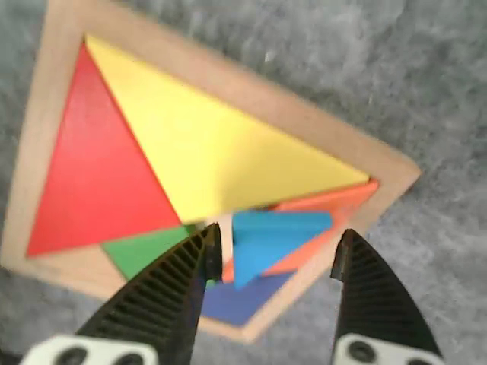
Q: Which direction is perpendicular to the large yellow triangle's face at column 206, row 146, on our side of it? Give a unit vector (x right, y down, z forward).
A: (-0.05, 0.55, -0.84)
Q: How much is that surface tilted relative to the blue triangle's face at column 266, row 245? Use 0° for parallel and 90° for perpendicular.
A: 10 degrees
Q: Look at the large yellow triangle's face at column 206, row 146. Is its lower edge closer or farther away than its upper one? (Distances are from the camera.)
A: farther away
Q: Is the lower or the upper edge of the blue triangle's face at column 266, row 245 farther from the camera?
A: the lower edge
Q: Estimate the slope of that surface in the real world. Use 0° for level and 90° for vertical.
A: 9 degrees
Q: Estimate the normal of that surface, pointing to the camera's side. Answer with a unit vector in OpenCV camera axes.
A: (0.05, 0.66, -0.75)
